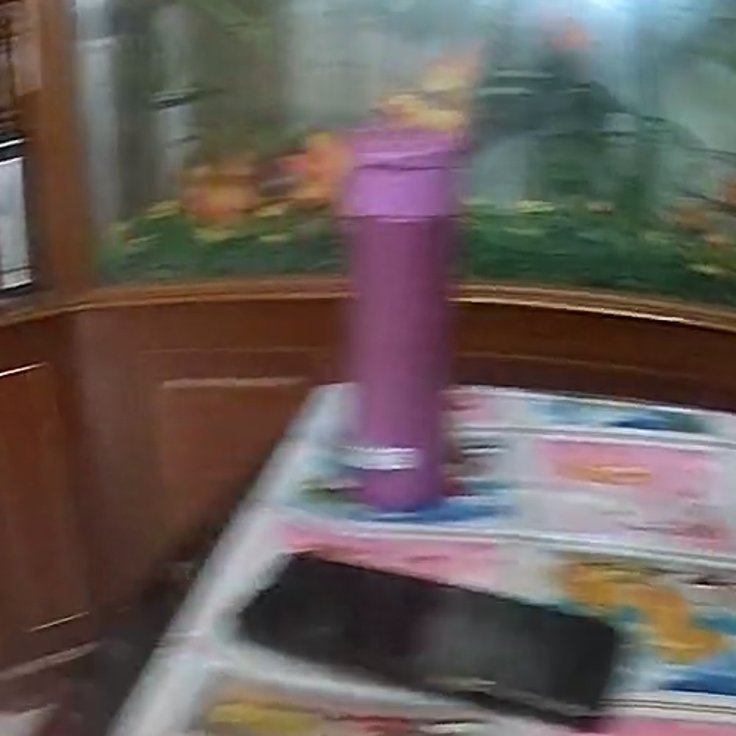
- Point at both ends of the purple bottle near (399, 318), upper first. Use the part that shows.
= (402, 128) and (396, 510)
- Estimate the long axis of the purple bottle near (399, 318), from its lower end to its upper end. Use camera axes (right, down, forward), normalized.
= [0.00, -0.97, -0.25]
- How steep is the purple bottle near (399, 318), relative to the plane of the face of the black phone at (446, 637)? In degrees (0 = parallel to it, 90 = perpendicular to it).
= 87 deg
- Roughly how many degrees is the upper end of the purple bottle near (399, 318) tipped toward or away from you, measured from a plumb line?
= toward me by 1 deg
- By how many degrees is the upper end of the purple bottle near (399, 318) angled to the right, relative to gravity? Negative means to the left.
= -1
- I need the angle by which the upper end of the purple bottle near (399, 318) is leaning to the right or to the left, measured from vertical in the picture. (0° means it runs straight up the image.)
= to the right by 1 deg
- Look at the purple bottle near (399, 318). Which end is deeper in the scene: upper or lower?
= the lower end
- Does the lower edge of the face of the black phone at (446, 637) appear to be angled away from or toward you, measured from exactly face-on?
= toward me
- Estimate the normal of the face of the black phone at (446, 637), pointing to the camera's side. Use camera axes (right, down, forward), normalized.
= [0.03, -0.95, -0.30]
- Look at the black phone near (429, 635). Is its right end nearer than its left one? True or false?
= true
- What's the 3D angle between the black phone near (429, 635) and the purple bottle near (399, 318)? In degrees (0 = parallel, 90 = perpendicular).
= 88 deg
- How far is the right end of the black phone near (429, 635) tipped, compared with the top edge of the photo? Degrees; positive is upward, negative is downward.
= -13
